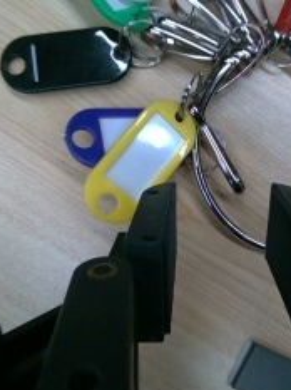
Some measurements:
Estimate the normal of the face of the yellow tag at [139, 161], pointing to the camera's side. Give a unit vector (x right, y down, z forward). [-0.07, 0.05, -1.00]
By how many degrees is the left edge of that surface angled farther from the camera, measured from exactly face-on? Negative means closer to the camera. 5
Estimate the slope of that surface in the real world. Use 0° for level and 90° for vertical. 2°
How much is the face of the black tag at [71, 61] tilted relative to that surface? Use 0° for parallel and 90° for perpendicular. 1°
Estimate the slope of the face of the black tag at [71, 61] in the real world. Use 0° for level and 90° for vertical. 3°
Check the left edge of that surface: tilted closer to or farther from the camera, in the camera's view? farther
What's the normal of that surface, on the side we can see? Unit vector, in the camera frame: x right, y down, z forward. [-0.09, 0.05, -0.99]
